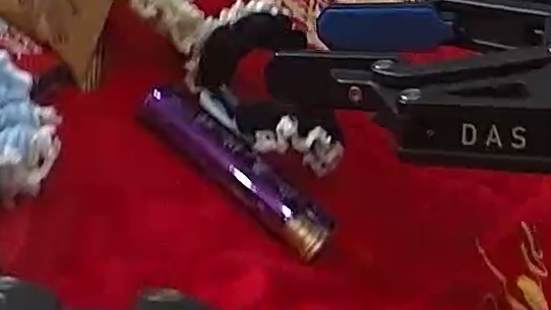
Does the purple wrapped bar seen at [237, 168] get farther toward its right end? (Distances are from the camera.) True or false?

false

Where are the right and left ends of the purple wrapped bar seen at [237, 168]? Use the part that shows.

[323, 246] and [147, 93]

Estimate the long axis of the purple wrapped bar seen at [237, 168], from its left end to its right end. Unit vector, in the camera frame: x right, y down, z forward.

x=0.78, y=0.61, z=-0.16

